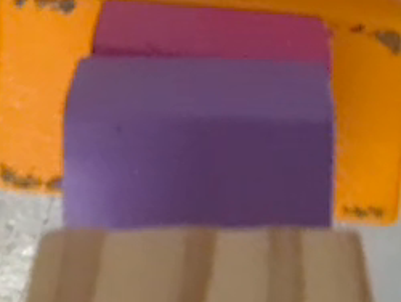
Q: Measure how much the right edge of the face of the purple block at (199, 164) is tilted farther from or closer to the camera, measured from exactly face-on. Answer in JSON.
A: {"direction": "closer", "degrees": 3}
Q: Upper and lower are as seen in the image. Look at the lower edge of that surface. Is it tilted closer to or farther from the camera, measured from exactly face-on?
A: farther
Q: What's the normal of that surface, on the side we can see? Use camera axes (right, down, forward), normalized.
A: (-0.05, 0.37, -0.93)
